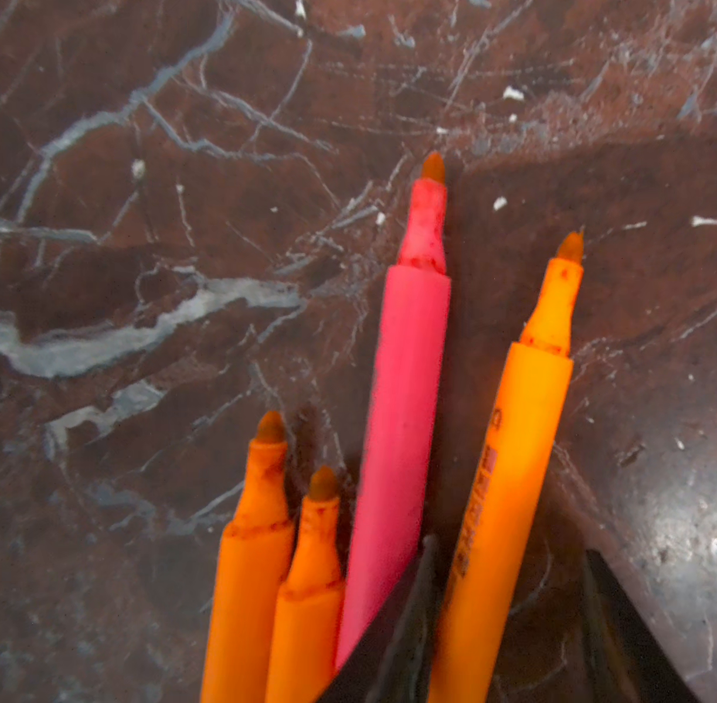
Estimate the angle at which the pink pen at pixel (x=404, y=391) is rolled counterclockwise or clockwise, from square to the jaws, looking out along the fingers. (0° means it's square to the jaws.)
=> clockwise by 9 degrees
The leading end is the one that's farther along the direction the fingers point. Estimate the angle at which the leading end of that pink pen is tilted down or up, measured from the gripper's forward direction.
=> up by 62 degrees
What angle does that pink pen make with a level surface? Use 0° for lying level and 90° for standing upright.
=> 2 degrees
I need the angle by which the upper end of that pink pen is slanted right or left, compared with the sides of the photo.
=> right by 8 degrees
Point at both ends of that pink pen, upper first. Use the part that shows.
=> (x=436, y=154) and (x=366, y=667)
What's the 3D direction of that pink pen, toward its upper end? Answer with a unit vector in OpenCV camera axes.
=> (0.14, -0.99, -0.02)
